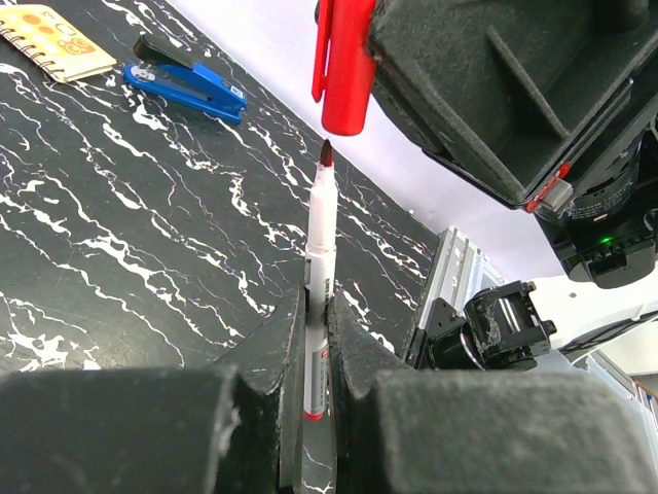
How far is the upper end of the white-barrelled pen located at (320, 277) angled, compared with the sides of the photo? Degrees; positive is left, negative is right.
-4

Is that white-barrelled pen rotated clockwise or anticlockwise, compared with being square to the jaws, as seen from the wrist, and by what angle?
3 degrees clockwise

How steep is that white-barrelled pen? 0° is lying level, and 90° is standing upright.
55 degrees

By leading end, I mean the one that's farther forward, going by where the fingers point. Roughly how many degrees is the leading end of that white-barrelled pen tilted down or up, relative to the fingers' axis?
70 degrees up

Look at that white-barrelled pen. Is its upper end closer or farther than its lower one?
Closer

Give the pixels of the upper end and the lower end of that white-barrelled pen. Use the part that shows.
(328, 140) and (311, 419)

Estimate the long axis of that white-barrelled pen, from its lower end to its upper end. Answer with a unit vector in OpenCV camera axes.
(0.06, -0.87, -0.49)

